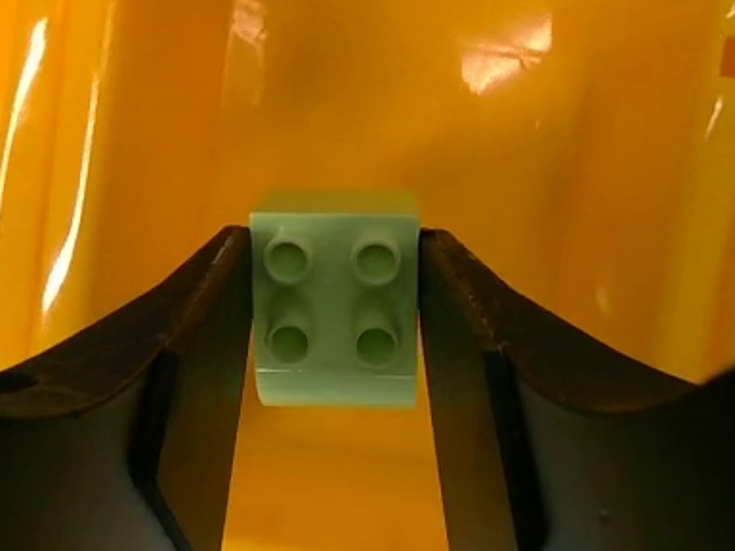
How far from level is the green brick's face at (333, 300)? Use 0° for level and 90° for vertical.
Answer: 7 degrees
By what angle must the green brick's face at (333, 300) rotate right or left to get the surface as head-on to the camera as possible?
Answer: Turn it 5 degrees right
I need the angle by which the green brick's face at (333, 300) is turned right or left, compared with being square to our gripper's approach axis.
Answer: 5 degrees left
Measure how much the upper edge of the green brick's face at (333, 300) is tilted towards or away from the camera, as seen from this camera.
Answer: 21 degrees towards
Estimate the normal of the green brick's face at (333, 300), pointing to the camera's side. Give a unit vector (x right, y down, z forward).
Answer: (-0.04, 0.34, -0.94)
